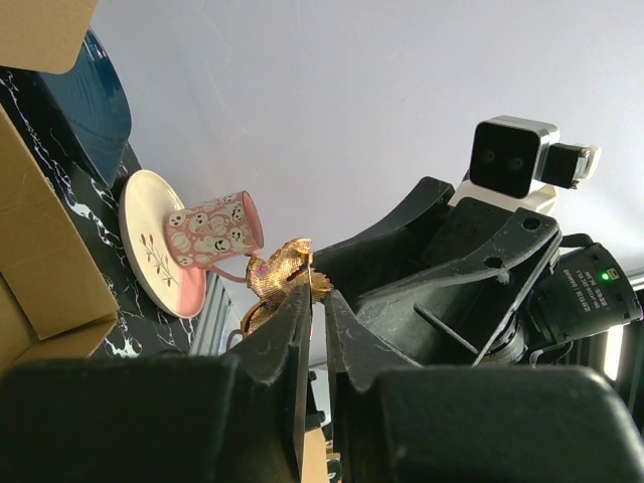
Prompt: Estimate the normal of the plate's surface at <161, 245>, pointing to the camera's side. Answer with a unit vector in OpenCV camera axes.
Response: (0.96, -0.26, -0.08)

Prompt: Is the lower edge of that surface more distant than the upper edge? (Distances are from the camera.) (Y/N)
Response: N

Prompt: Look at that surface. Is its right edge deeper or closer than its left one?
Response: deeper

